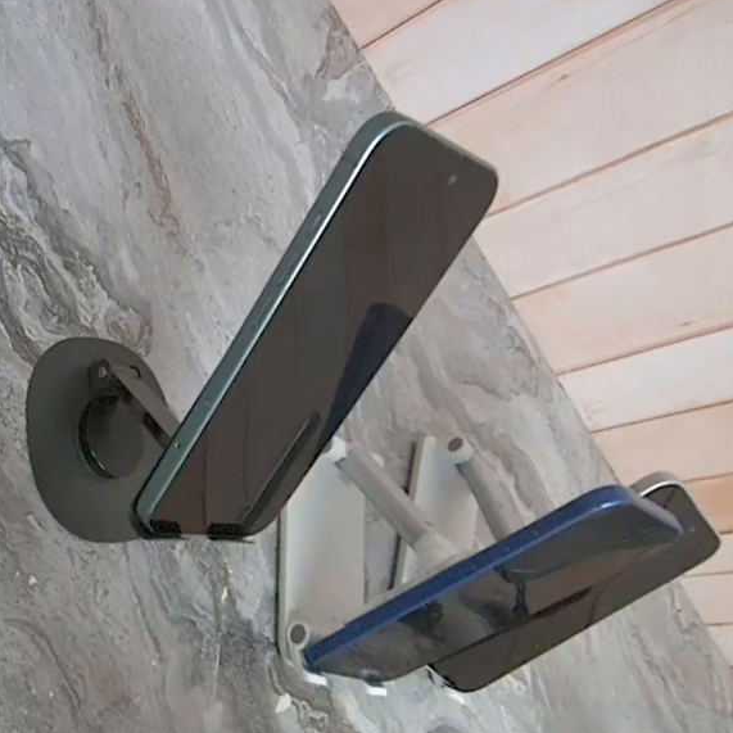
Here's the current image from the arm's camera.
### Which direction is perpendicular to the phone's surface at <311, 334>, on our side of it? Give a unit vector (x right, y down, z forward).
x=0.64, y=0.57, z=-0.51

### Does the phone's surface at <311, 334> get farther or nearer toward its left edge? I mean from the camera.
nearer

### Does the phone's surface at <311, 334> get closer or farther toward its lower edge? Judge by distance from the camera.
farther

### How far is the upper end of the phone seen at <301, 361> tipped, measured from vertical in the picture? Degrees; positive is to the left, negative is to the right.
-33

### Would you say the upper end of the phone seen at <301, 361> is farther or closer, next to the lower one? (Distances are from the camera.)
closer

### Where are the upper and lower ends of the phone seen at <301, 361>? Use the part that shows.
<445, 140> and <175, 555>

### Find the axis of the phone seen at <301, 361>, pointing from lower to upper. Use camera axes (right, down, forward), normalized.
x=0.56, y=-0.81, z=-0.20

